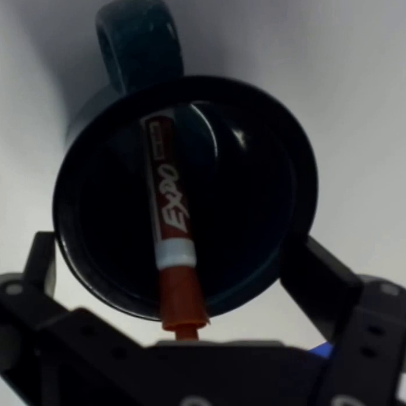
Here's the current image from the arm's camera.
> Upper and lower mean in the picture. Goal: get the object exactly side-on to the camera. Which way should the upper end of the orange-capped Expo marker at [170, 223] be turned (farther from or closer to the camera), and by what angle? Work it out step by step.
Ends: upper [155, 111]; lower [187, 340]
Axis, lower to upper (right, down, forward): x=-0.16, y=-0.89, z=0.43
Result: Turn it closer to the camera by 25°
